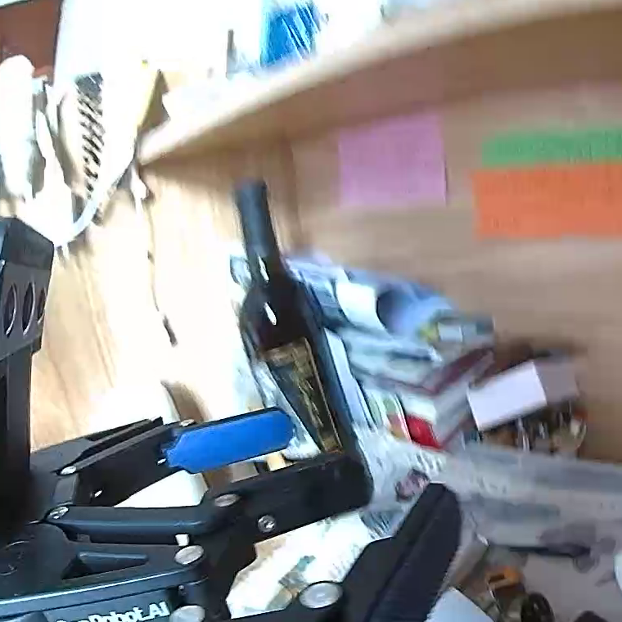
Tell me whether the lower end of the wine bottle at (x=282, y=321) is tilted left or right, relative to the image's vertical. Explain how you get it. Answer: Ends: lower (x=336, y=455); upper (x=243, y=182)
Result: Right
